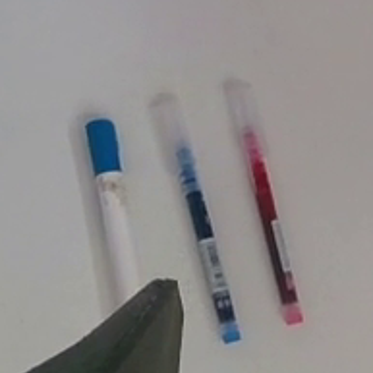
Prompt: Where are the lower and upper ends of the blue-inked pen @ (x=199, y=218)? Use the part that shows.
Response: (x=234, y=342) and (x=164, y=94)

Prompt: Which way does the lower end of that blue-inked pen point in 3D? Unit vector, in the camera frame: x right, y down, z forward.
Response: [0.25, 0.91, -0.32]

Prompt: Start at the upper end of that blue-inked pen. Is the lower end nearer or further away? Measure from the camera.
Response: Nearer

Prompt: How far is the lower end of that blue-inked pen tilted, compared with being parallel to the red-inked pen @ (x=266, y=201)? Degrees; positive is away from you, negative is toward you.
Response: 0

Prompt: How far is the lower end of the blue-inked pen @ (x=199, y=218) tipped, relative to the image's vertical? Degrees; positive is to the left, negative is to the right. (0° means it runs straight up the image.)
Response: -16

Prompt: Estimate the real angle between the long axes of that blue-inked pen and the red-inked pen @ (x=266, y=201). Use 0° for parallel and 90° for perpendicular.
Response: 4°

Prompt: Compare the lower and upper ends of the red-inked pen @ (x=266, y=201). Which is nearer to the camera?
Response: Lower

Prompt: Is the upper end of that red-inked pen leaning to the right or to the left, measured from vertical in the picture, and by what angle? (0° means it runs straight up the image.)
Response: 13° left

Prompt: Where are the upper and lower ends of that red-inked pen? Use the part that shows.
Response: (x=236, y=78) and (x=295, y=324)

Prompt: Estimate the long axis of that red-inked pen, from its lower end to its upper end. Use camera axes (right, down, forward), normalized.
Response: [-0.19, -0.93, 0.32]

